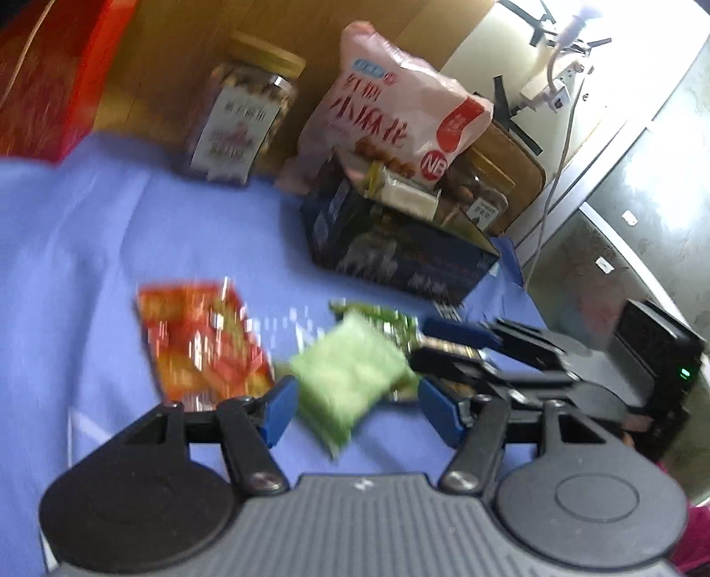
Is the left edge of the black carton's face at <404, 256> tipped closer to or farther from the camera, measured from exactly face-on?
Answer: Closer.
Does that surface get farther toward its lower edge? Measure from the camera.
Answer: Yes.
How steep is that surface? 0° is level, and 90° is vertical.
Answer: 90°.
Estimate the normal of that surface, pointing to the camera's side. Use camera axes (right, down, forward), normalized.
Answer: x=0.24, y=0.67, z=-0.71
